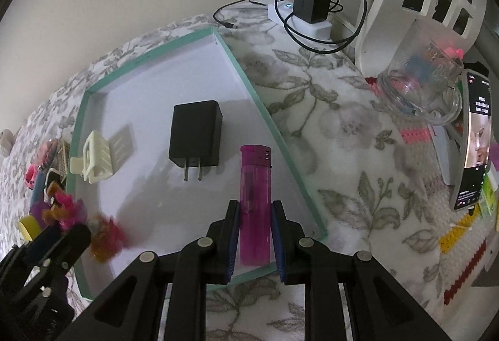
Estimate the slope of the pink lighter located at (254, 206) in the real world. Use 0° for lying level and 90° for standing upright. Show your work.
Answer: Ends: lower (255, 266); upper (254, 144)
Axis, upper to lower (right, down, forward): x=0.01, y=0.99, z=-0.16
Up: x=-0.08, y=-0.36, z=-0.93
Result: 12°
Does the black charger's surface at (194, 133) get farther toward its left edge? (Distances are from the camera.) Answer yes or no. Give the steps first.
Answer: Normal (right, down, forward): x=-0.08, y=-0.23, z=-0.97
Result: yes
